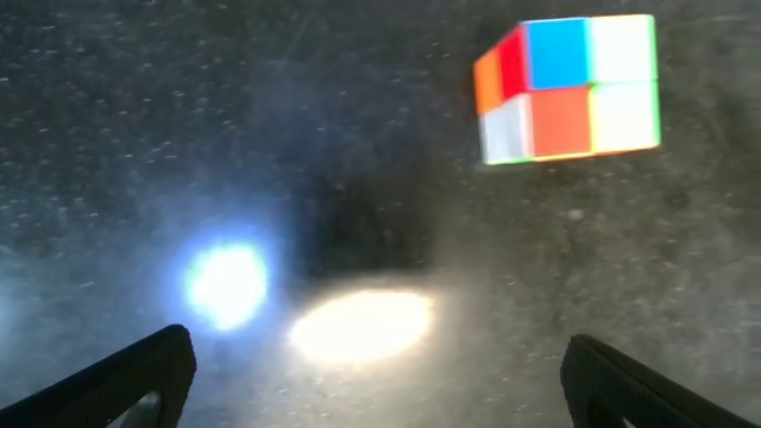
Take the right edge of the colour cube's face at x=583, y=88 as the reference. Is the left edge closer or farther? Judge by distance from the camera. Closer.
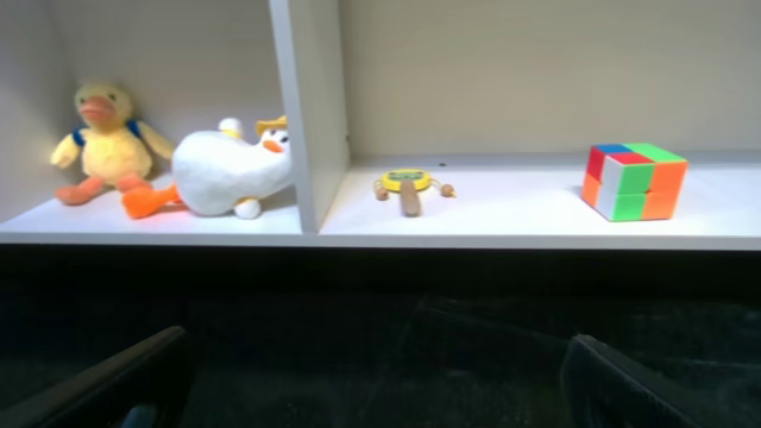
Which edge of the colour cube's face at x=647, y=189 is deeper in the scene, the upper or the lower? The lower edge.
